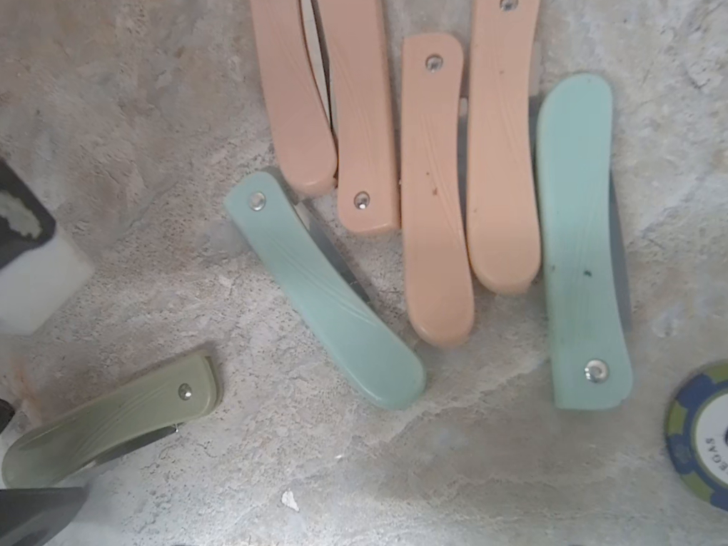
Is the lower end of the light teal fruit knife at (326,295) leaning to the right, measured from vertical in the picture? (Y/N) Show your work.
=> Ends: lower (407,407); upper (241,180)
Result: Y
